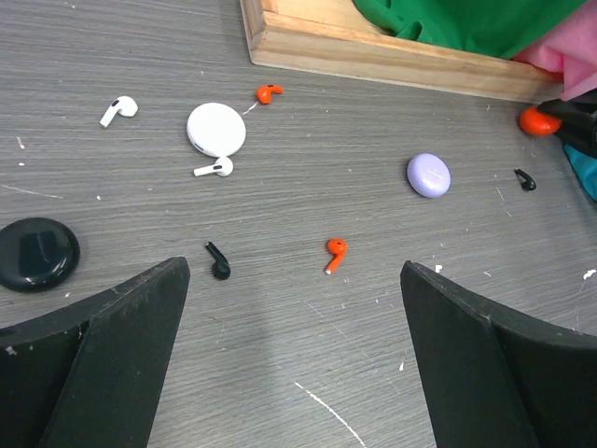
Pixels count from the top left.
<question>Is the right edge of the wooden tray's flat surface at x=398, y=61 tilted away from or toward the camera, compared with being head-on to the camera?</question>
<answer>Away from the camera.</answer>
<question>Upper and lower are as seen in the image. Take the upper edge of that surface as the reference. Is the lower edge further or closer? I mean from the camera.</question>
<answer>Further.</answer>
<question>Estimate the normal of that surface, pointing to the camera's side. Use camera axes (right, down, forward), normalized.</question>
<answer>[0.18, 0.93, -0.32]</answer>
